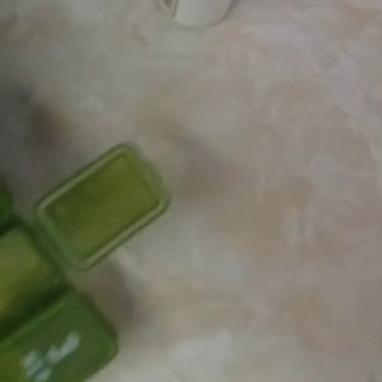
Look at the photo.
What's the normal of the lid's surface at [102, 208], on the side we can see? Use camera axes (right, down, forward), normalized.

(0.15, -0.23, -0.96)

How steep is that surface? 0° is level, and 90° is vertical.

4°

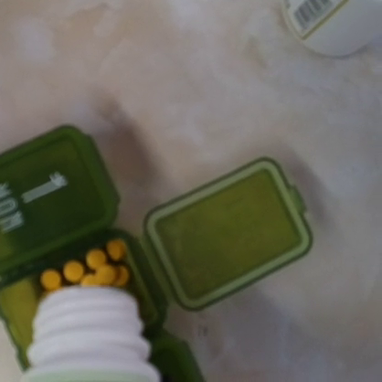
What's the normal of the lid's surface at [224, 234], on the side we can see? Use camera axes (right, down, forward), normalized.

(0.16, -0.09, -0.98)

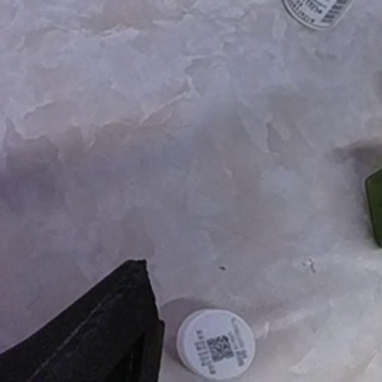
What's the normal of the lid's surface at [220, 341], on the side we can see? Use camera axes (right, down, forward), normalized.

(0.23, -0.26, -0.94)

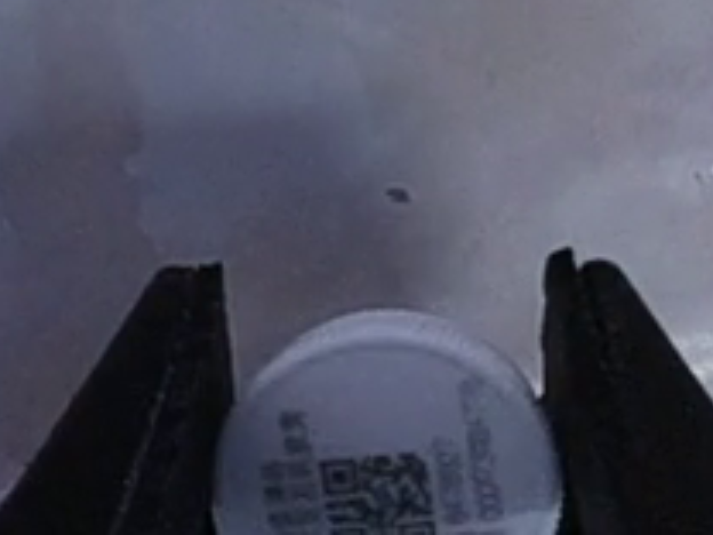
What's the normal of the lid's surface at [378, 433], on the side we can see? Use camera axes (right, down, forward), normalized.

(0.08, -0.12, -0.99)

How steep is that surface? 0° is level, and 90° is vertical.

11°

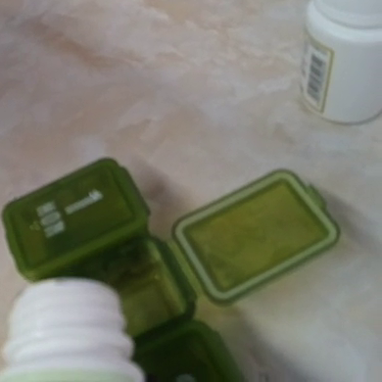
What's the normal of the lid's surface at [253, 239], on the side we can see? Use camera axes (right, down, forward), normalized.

(-0.11, -0.57, -0.81)

